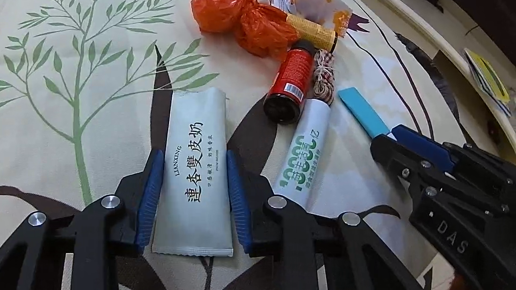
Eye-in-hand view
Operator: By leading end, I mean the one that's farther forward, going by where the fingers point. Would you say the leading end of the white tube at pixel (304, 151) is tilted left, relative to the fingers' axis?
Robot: no
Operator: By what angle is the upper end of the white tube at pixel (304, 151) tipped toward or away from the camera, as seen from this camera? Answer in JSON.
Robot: {"direction": "away", "degrees": 30}
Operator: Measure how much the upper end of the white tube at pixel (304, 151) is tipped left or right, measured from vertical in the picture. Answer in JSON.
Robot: {"direction": "right", "degrees": 17}
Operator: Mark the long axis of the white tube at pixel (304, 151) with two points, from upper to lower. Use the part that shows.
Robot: (319, 99) and (286, 202)
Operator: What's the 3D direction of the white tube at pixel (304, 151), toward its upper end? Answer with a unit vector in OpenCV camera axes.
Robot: x=0.36, y=-0.82, z=0.44
